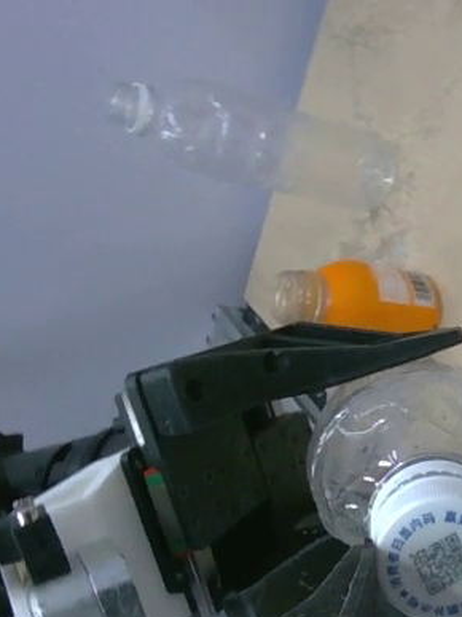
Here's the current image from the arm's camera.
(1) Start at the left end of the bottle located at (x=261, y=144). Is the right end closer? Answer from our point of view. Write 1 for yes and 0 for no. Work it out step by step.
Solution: Ends: right (x=395, y=181); left (x=110, y=102)
Axis, left to right (right, down, forward): (0.92, 0.09, 0.39)
Result: 0
